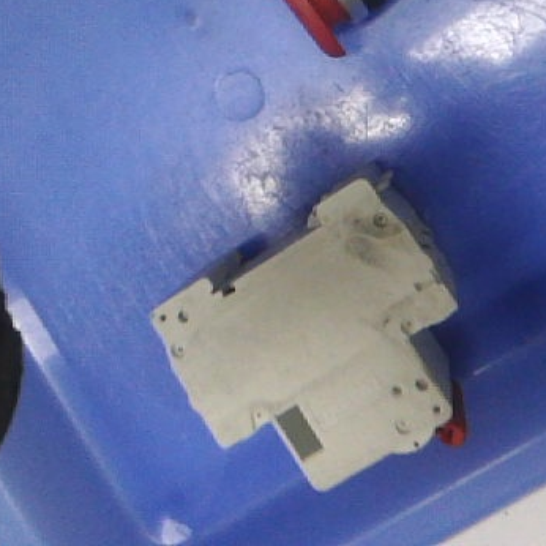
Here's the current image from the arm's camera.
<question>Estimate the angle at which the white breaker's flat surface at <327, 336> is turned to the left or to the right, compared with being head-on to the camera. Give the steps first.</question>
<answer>Normal (right, down, forward): [-0.19, 0.25, -0.95]
Result: left by 7 degrees</answer>
